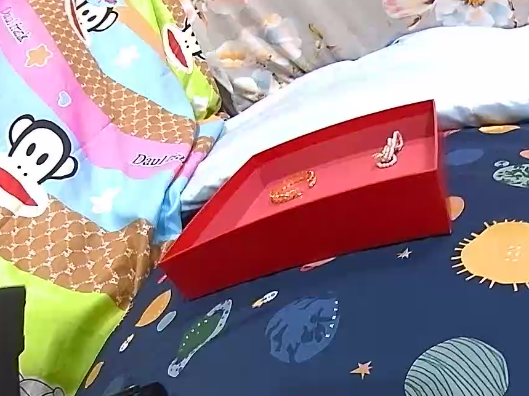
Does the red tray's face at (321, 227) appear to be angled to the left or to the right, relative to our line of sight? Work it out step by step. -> Normal (right, down, forward): x=-0.30, y=0.49, z=-0.82
Result: Left
